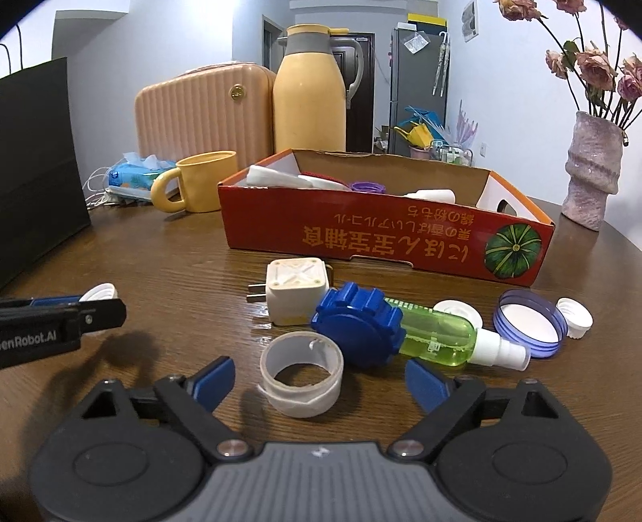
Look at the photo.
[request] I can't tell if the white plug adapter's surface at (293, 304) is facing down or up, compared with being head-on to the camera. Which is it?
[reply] down
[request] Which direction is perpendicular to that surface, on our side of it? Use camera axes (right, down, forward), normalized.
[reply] [0.09, 0.45, -0.89]
